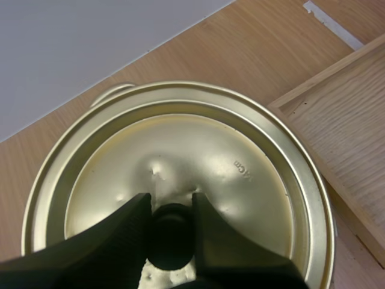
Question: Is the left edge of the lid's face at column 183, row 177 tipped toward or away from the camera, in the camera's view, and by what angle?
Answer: 6° away

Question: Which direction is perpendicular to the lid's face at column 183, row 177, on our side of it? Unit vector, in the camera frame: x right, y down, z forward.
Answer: (-0.07, -0.14, -0.99)

